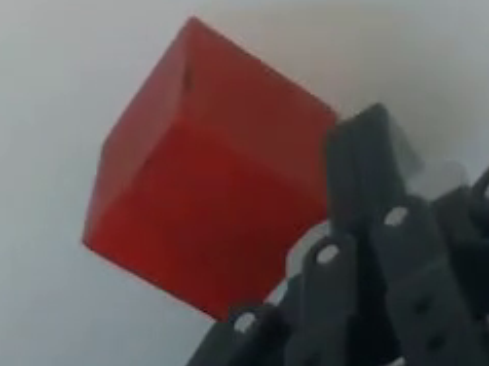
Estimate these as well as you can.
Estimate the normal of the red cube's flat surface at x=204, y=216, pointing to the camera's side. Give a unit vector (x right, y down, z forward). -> [-0.12, 0.56, -0.82]
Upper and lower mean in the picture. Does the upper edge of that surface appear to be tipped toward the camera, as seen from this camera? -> Yes.
